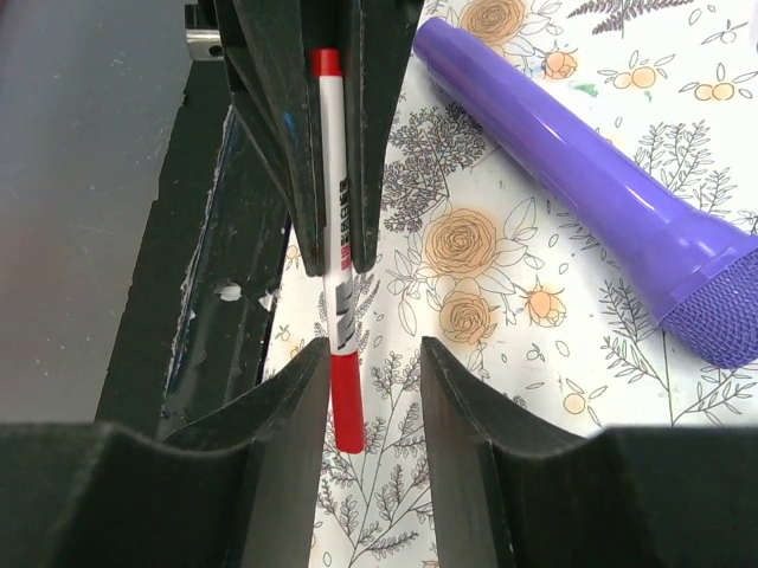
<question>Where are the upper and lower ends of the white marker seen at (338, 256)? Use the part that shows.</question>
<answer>(329, 49) and (347, 453)</answer>
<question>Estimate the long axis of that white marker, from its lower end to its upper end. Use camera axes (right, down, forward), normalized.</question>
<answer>[-0.02, -0.96, -0.27]</answer>
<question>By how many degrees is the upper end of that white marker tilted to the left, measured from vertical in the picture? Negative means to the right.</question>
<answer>2</answer>
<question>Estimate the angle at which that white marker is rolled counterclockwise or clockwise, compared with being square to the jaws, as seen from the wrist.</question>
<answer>1 degree counterclockwise</answer>
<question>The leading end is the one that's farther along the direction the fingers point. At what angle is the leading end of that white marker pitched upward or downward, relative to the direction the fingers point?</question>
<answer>56 degrees upward</answer>
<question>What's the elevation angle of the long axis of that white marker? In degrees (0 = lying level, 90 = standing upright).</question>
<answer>31 degrees</answer>
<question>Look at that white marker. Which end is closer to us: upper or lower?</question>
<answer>The upper end</answer>
